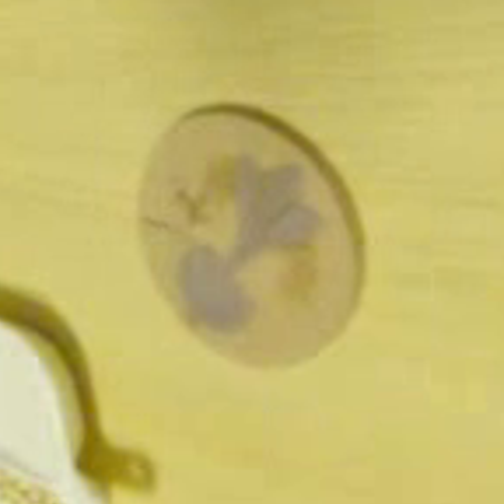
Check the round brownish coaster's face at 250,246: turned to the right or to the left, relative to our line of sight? left
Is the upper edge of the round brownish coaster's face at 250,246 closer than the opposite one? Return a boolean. true
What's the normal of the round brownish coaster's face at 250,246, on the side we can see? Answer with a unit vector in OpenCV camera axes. (-0.67, 0.41, -0.62)
